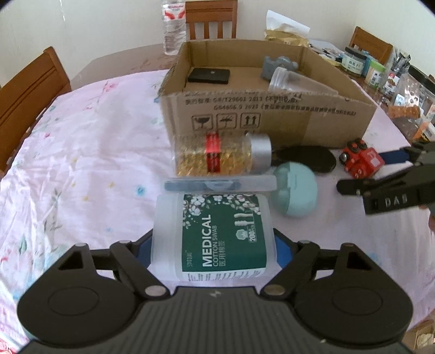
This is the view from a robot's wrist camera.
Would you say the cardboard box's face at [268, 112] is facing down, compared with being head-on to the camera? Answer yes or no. yes
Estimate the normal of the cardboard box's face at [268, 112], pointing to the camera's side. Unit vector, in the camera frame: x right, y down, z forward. [0.06, 0.78, -0.63]
